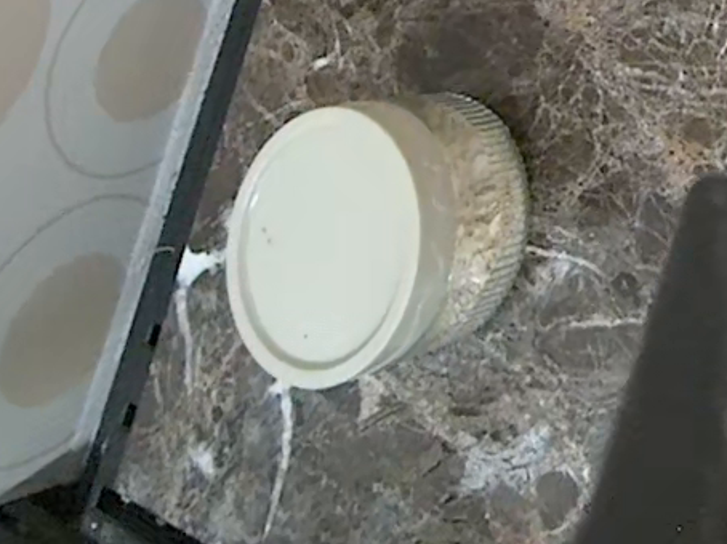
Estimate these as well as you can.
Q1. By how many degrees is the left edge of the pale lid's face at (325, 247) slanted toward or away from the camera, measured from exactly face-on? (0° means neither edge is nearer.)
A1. Away by 41°

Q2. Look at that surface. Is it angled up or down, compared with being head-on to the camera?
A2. Down

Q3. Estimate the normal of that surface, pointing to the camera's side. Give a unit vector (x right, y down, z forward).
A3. [-0.63, 0.15, -0.77]

